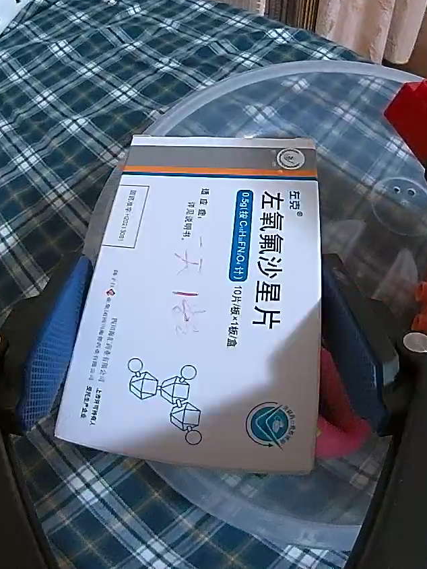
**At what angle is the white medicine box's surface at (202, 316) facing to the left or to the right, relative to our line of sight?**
left by 5°

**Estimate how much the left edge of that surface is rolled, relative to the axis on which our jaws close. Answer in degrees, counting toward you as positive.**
-6

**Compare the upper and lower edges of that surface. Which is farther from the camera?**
upper

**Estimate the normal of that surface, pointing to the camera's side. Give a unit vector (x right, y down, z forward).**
x=-0.07, y=-0.38, z=-0.92

